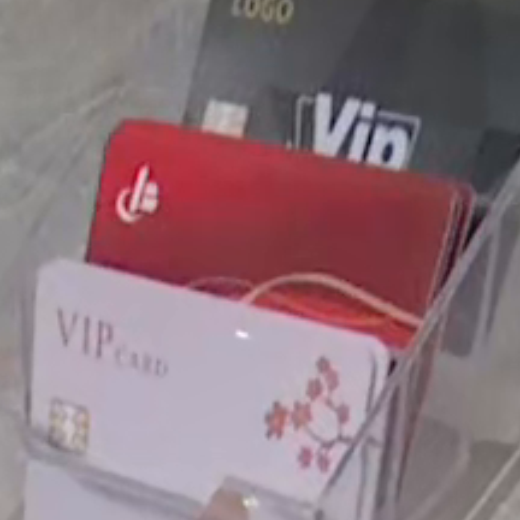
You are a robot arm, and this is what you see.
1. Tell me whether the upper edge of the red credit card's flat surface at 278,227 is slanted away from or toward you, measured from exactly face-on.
away from me
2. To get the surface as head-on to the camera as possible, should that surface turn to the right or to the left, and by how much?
turn it to the right by 30 deg
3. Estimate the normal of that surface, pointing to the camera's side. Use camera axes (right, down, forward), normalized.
(-0.49, -0.26, -0.83)
